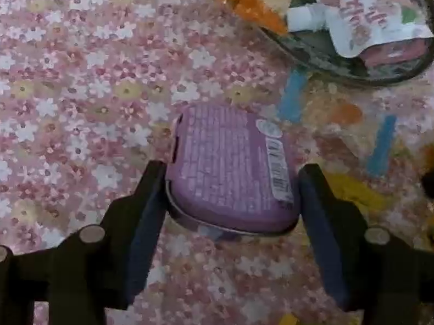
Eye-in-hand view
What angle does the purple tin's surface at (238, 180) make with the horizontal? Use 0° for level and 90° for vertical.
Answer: 17 deg.
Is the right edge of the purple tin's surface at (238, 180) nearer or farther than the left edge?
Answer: Farther.
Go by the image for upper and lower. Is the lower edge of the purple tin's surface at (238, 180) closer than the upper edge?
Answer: Yes.
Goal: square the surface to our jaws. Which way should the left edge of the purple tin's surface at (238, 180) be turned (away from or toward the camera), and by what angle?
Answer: Turn it away from the camera by 10 deg.
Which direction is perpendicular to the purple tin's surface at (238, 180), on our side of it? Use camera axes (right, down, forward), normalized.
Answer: x=0.16, y=-0.51, z=-0.85
